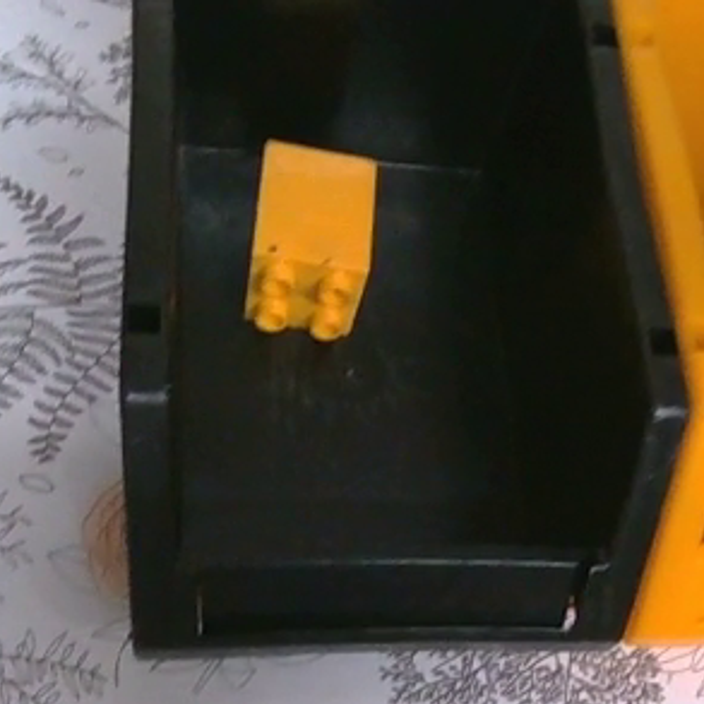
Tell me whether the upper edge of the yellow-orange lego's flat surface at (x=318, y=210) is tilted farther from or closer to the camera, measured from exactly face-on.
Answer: farther
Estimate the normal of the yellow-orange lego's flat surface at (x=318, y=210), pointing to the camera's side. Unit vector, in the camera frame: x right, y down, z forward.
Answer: (0.18, -0.51, -0.84)
